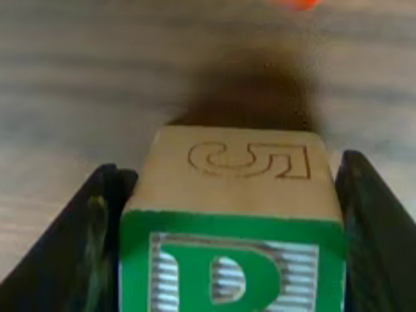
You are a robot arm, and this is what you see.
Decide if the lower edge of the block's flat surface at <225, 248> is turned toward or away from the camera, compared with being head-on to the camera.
Away from the camera
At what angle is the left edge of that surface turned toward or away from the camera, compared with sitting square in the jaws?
3° away from the camera
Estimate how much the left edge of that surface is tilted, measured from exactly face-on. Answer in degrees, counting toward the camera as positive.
-2
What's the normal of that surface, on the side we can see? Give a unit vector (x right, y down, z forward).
[-0.06, 0.35, -0.94]
